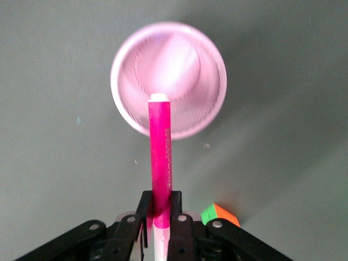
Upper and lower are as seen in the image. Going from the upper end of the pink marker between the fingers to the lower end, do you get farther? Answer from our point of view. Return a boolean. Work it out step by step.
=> Ends: lower 162,260; upper 160,93
Axis, upper to lower (right, down, forward): x=0.00, y=0.98, z=0.19
Result: true
